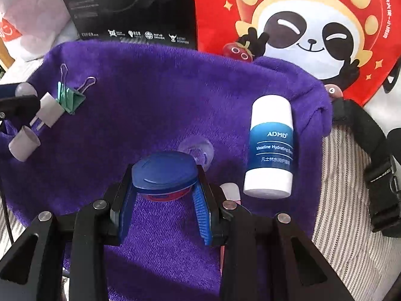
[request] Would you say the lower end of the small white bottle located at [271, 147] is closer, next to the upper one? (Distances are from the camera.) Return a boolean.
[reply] True
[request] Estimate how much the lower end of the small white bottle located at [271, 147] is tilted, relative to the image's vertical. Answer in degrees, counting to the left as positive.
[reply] 2
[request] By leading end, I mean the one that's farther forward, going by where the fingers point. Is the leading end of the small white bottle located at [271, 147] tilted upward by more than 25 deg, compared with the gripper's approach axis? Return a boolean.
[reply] True
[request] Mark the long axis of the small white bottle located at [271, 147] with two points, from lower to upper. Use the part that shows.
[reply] [266, 198] and [269, 95]
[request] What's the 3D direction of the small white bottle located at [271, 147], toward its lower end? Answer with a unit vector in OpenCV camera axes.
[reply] (-0.19, 0.91, -0.36)
